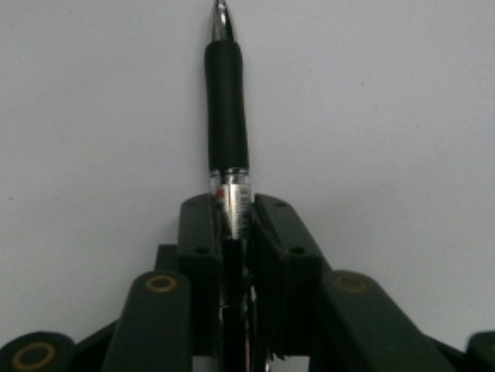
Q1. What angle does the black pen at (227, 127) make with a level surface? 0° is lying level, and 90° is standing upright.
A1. 4°

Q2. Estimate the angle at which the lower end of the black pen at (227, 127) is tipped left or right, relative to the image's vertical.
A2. right by 4°

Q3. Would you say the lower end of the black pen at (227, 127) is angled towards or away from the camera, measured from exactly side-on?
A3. towards

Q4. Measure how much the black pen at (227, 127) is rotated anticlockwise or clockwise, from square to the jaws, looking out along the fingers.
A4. anticlockwise by 3°

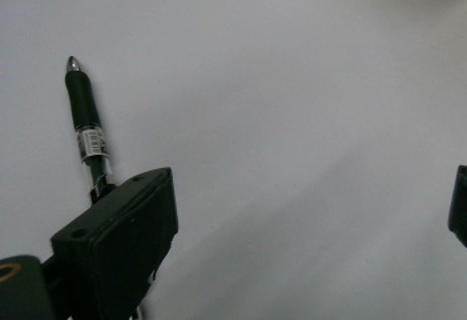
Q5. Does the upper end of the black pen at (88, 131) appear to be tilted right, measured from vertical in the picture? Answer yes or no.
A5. no

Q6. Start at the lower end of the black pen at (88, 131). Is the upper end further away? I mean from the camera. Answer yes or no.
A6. yes

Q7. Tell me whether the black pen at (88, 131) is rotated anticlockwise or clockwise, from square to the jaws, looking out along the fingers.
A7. anticlockwise

